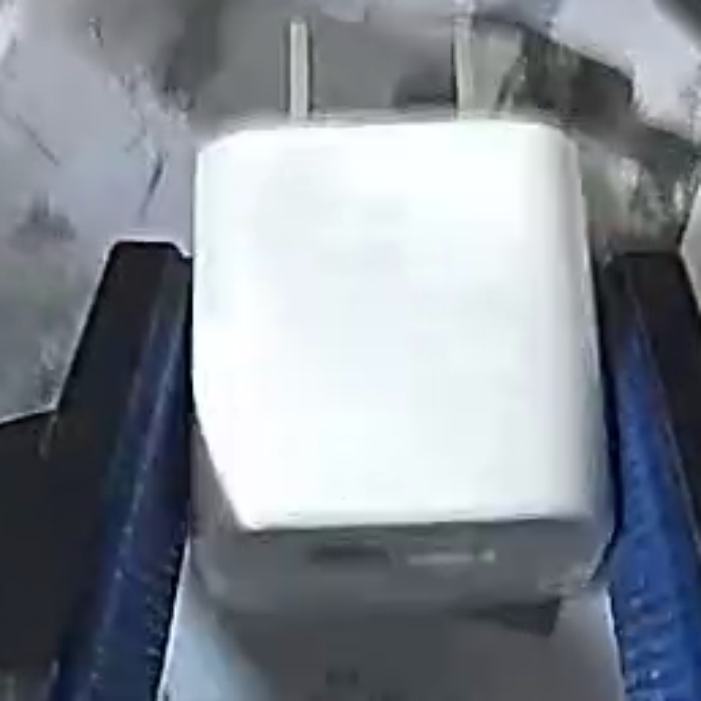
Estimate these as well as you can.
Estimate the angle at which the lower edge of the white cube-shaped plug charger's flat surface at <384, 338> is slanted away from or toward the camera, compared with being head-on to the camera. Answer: 14 deg toward.
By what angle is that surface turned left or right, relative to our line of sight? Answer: 6 deg left.
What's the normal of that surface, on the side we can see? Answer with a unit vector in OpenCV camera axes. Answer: [-0.12, -0.24, -0.96]
